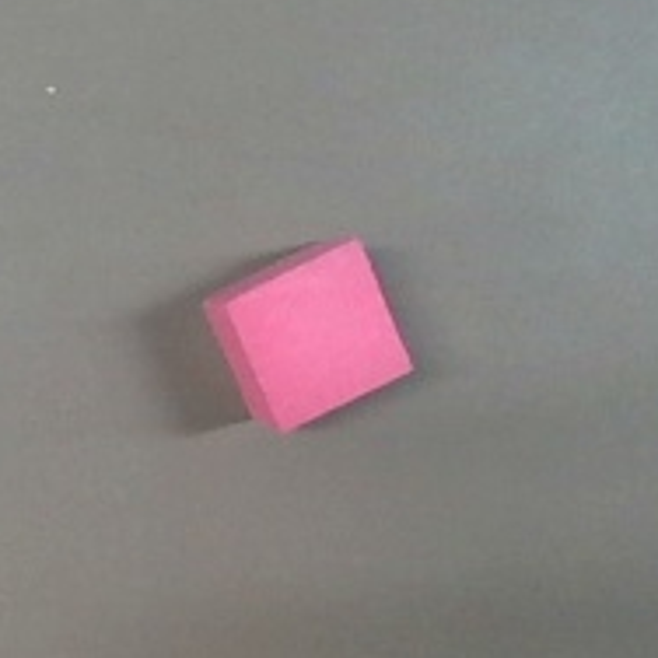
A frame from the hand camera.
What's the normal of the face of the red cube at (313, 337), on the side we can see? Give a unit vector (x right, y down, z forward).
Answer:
[0.21, 0.04, -0.98]
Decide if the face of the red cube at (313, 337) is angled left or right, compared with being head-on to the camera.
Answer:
Right.
